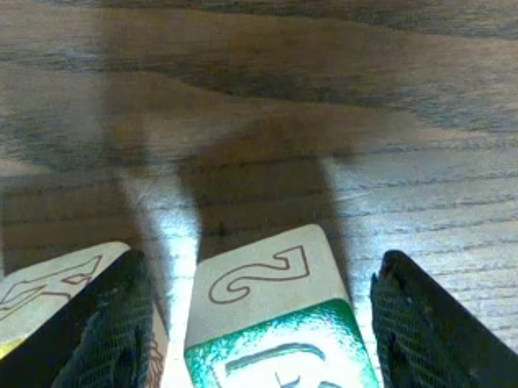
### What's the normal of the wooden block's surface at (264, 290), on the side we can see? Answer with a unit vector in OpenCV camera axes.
(-0.29, -0.88, -0.36)

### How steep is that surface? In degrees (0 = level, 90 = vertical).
90 deg

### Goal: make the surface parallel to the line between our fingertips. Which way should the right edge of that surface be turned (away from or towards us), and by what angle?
turn it away from us by 18 deg

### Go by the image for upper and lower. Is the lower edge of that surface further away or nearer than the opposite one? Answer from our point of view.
nearer

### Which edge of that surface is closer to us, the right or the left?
right

